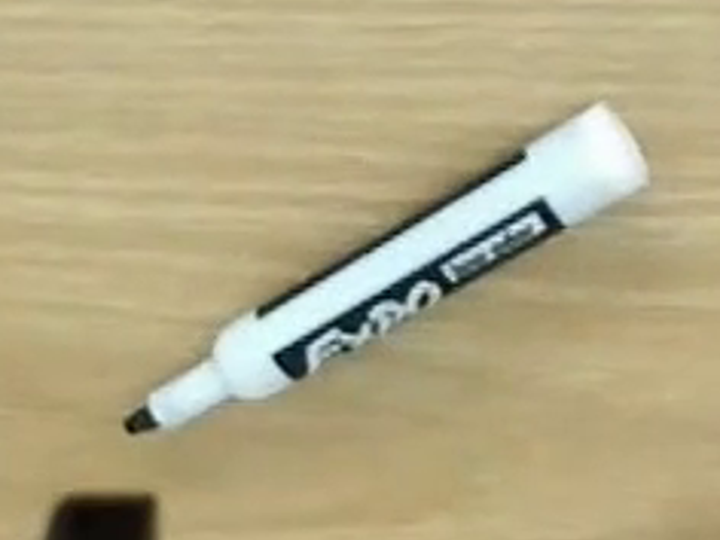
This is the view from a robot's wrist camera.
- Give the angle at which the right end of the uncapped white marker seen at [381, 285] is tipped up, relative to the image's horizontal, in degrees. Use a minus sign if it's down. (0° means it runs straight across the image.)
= 30
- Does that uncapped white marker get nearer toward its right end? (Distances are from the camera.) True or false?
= true
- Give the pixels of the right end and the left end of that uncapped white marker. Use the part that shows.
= [634, 136] and [130, 432]
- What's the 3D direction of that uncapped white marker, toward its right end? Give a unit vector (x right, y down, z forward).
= x=0.82, y=-0.49, z=-0.29
